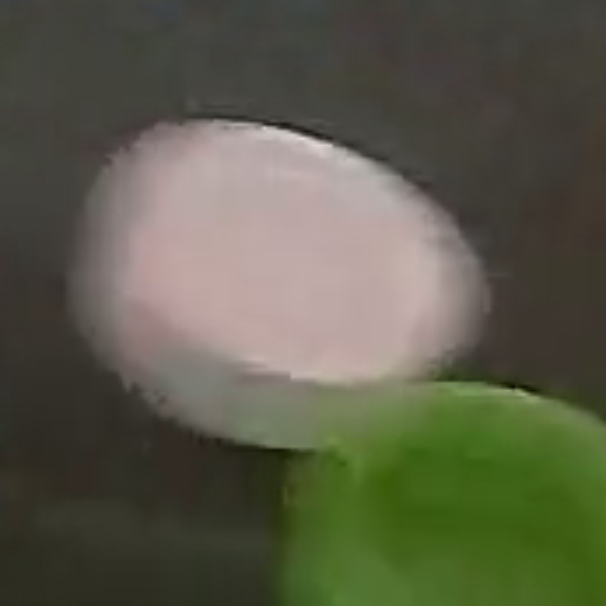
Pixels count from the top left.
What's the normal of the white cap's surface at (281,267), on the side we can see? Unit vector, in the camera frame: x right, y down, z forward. x=0.29, y=-0.64, z=-0.71
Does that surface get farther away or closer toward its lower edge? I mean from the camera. Closer
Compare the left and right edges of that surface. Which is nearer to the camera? Left
